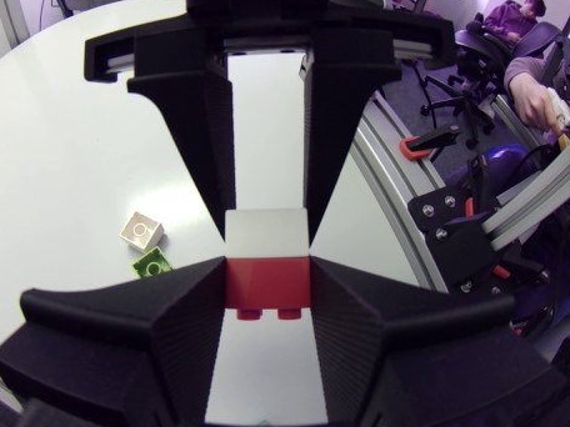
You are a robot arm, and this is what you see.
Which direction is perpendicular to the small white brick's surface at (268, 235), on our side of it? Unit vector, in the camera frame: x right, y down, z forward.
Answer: x=0.03, y=-0.24, z=-0.97
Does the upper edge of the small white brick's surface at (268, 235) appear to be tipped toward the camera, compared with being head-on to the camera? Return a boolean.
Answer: false
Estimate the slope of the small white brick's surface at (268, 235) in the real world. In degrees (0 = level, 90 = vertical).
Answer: 16°
